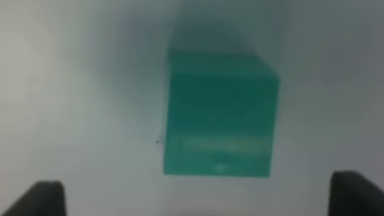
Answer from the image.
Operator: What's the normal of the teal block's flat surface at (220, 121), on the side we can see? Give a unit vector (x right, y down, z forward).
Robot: [0.11, 0.25, -0.96]
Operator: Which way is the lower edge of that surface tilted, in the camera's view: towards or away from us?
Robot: Away.
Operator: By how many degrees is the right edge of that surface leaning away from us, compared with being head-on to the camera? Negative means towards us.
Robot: 10
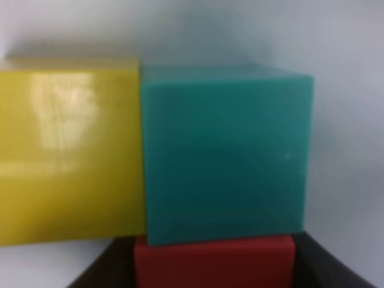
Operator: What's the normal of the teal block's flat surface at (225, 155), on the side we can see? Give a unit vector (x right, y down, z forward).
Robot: [0.14, 0.27, -0.95]
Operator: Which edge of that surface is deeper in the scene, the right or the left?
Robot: Right.
